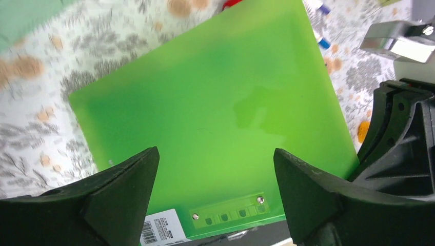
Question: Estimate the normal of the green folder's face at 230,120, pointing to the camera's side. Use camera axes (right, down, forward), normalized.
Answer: x=-0.16, y=0.12, z=-0.98

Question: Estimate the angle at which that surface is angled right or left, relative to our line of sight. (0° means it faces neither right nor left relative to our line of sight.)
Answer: left by 6°

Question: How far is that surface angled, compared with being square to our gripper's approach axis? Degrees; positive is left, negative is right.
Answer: 12

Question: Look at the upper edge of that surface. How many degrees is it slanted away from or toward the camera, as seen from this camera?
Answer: toward the camera by 7°

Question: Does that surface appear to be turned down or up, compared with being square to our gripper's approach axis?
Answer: up

